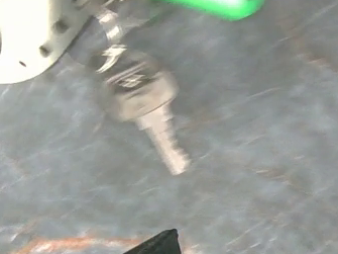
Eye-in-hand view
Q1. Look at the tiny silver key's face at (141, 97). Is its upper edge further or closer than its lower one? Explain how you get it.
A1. Normal (right, down, forward): (0.17, 0.45, -0.88)
Result: closer

